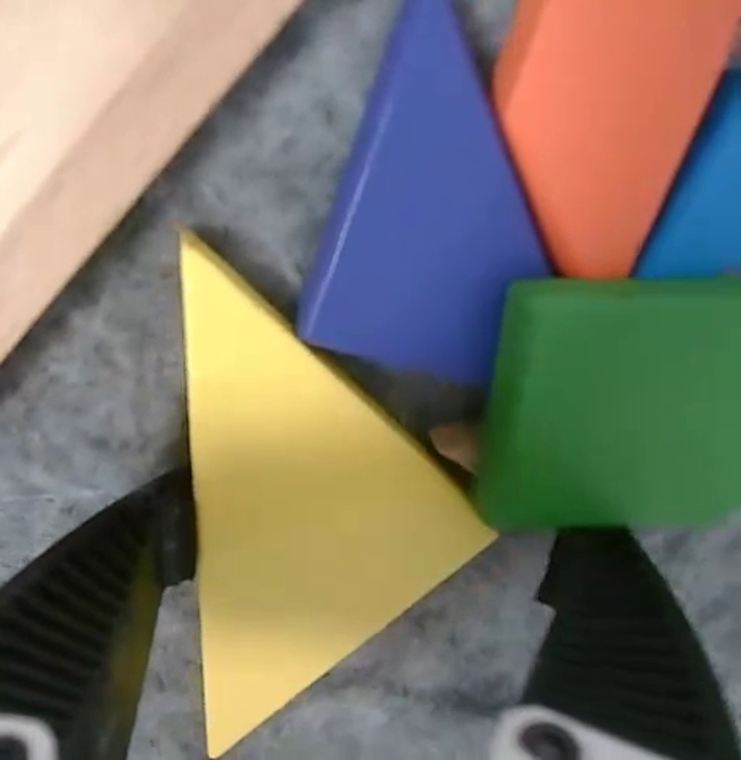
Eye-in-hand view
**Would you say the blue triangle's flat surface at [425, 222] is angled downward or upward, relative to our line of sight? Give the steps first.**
Normal (right, down, forward): [0.23, 0.35, -0.91]
Result: down

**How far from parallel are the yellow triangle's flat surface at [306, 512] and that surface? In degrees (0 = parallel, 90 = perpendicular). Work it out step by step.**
Normal (right, down, forward): [0.14, 0.41, -0.90]
Other normal: [0.23, 0.35, -0.91]
Result: 7 deg

